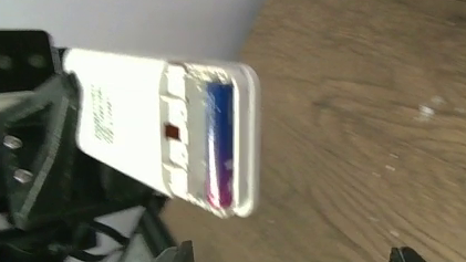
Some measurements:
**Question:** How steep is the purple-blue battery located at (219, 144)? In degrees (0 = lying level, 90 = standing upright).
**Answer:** 21°

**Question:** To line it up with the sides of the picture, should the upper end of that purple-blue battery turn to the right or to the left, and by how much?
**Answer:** 0°

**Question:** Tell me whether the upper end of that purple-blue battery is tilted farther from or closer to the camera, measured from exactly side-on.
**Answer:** closer

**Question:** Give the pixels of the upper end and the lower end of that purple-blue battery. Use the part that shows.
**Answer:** (220, 82) and (219, 208)

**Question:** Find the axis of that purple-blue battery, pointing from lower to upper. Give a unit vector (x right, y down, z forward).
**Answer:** x=0.01, y=-0.98, z=-0.20

